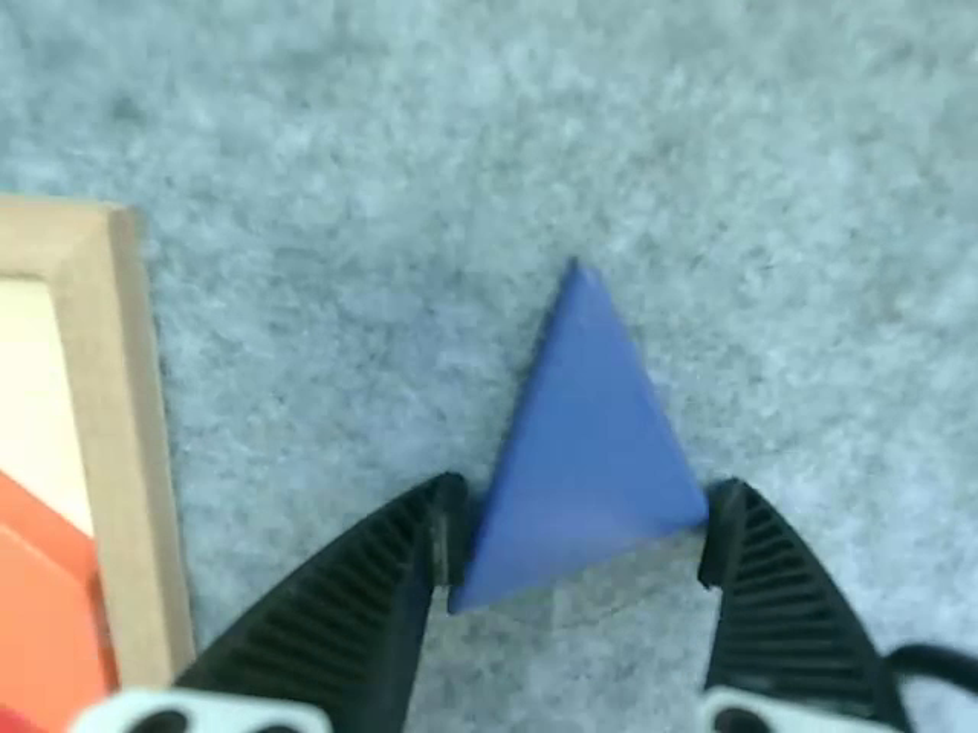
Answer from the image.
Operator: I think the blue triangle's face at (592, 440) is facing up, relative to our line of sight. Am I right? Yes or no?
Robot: No.
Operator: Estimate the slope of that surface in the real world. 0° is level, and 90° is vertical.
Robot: 0 degrees.
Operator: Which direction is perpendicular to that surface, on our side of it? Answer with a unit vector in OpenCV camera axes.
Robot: x=-0.04, y=0.38, z=-0.93
